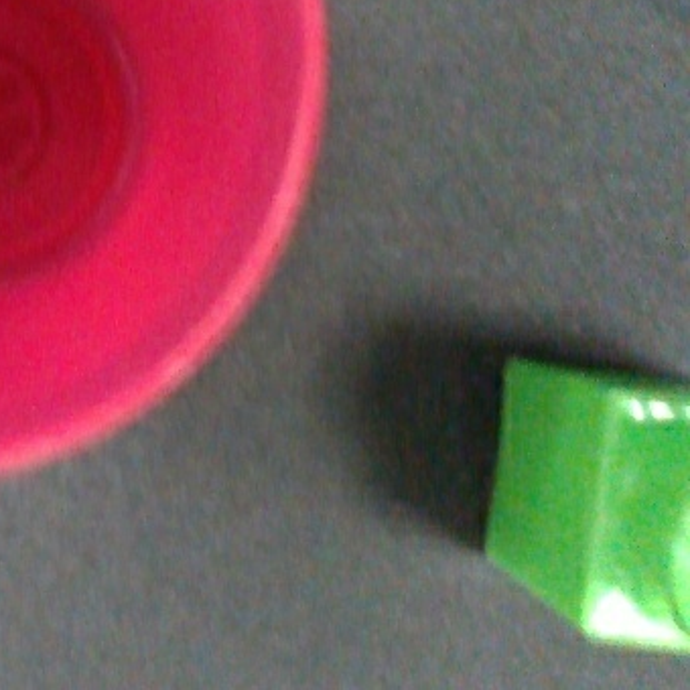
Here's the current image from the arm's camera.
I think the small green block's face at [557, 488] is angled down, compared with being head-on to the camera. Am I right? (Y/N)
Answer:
N
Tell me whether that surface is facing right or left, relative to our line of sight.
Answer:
left
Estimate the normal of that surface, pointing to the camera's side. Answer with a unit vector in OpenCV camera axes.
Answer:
x=-0.97, y=-0.12, z=-0.22
